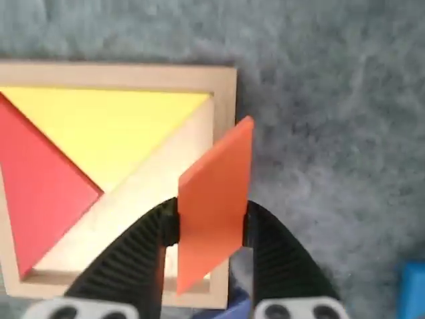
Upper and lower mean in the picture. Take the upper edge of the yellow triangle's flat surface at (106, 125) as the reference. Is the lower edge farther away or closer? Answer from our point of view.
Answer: farther away
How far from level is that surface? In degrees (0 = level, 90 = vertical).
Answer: 1°
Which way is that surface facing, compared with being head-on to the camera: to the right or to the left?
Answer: to the left
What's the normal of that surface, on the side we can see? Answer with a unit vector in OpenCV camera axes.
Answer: x=-0.08, y=0.25, z=-0.97
